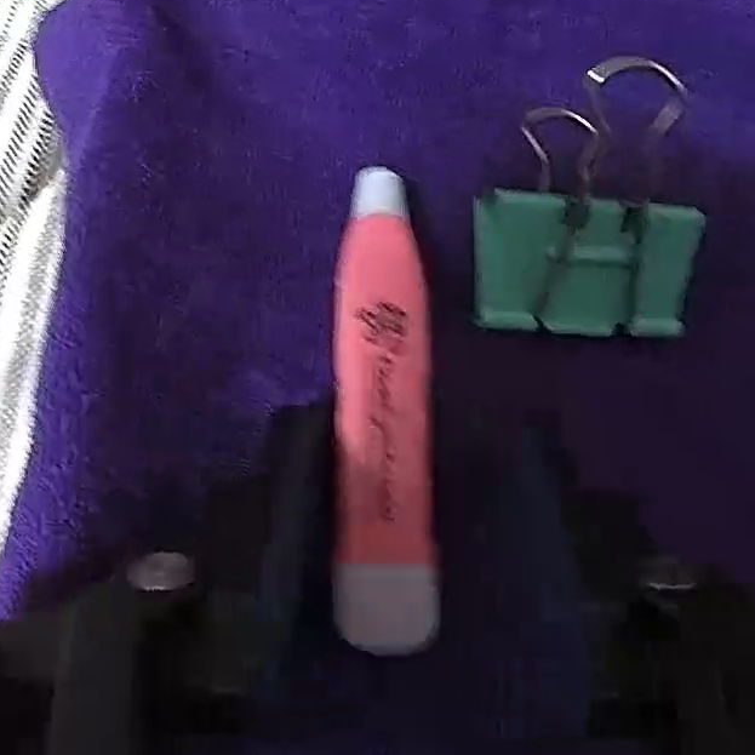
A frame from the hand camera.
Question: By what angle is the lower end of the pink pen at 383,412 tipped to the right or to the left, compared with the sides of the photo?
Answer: 0 degrees

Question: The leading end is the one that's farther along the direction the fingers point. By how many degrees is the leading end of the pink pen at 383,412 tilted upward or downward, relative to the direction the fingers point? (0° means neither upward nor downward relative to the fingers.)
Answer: up by 45 degrees

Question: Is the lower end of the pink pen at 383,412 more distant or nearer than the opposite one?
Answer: nearer

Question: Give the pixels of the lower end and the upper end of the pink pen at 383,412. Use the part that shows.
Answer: 384,656 and 384,167

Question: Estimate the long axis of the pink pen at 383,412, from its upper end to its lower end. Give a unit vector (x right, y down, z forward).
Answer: (-0.01, 0.94, -0.33)

